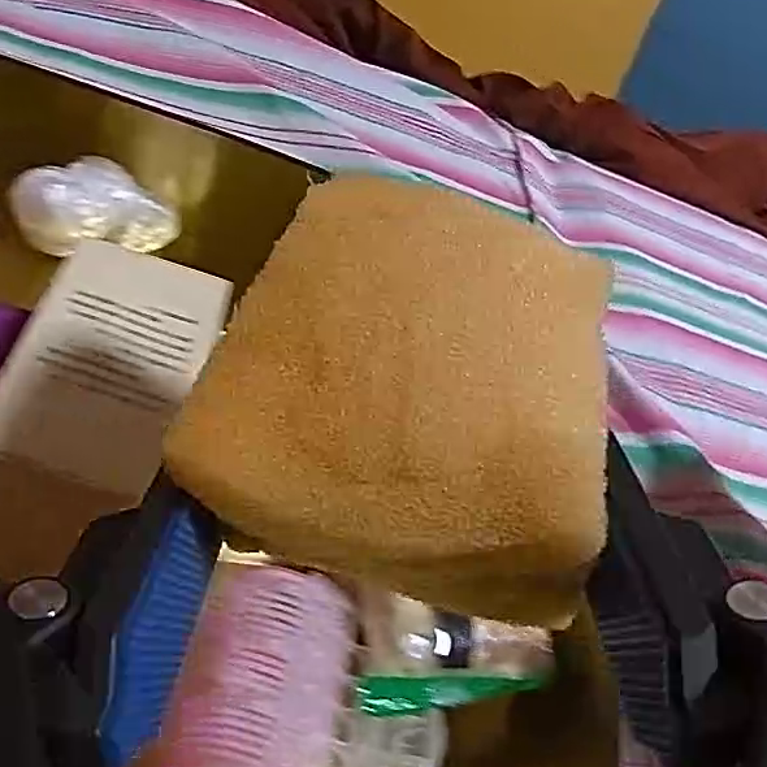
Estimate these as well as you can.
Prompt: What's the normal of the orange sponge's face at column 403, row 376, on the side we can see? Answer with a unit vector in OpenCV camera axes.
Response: x=0.06, y=-0.57, z=-0.82

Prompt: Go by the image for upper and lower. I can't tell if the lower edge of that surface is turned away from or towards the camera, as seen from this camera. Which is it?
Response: towards the camera

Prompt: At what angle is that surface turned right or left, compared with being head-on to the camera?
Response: 5° right

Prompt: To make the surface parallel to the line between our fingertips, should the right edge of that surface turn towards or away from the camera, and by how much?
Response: turn it 3° towards the camera

